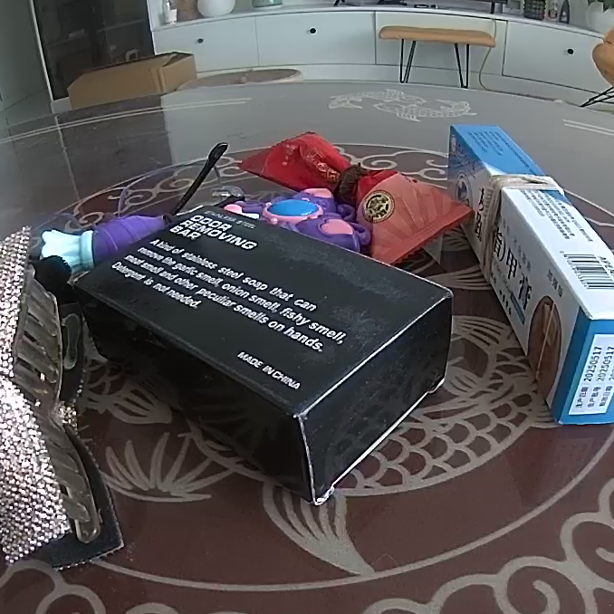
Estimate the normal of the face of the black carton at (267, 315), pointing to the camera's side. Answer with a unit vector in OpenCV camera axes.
(-0.10, -0.81, -0.58)
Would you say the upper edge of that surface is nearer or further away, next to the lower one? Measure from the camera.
further away
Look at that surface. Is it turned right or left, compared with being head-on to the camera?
left
